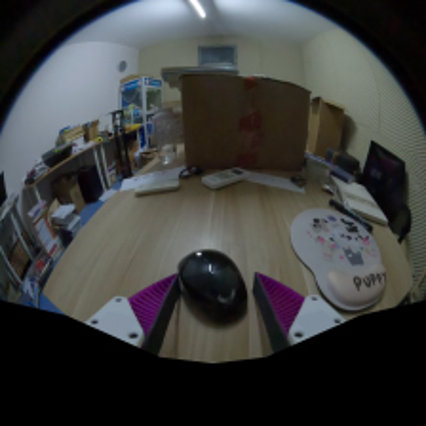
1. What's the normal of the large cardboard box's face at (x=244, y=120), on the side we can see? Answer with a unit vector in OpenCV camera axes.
(0.04, 0.58, -0.81)
